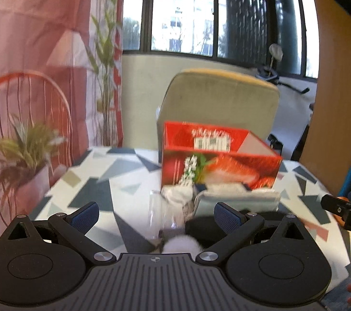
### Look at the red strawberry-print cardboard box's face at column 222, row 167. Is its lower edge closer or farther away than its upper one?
farther away

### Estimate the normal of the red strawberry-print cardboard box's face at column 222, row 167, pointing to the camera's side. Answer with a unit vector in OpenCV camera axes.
x=0.04, y=0.41, z=-0.91

